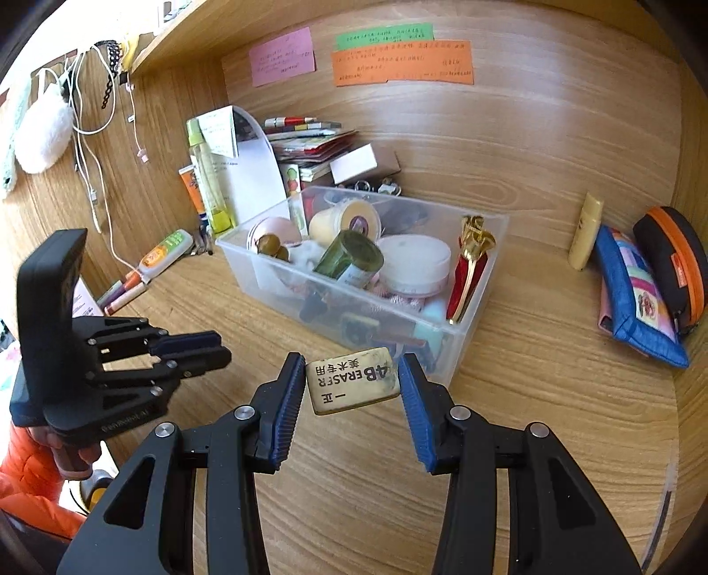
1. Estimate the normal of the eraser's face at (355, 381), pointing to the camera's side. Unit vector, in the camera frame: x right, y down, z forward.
(0.04, -0.54, -0.84)
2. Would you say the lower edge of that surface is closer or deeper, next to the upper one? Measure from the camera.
closer
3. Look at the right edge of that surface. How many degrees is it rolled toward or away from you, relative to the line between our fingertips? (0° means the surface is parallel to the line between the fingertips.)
away by 1°
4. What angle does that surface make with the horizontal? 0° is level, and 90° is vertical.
19°
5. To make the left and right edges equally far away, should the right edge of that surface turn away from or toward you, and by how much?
turn it toward me by 3°
